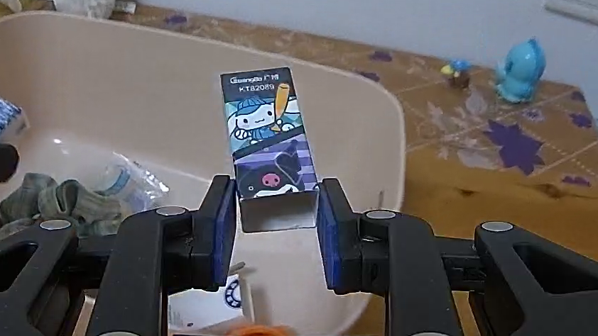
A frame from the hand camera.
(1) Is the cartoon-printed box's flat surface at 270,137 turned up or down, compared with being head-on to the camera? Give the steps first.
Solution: Normal (right, down, forward): [-0.02, -0.60, -0.80]
Result: Up.
